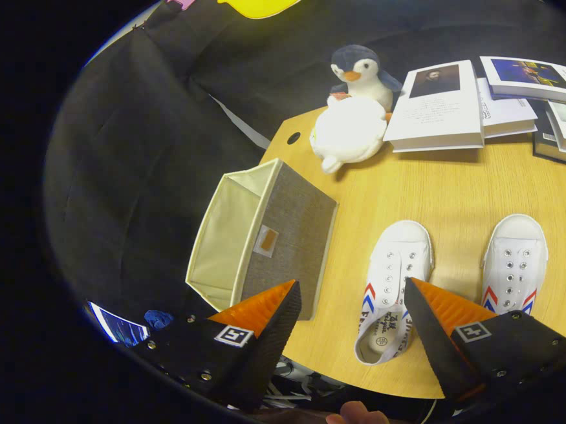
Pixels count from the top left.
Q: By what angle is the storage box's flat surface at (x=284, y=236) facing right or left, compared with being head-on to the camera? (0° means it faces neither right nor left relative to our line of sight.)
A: Right by 44 degrees.
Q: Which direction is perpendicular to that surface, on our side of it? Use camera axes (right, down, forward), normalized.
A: (0.68, -0.02, -0.73)
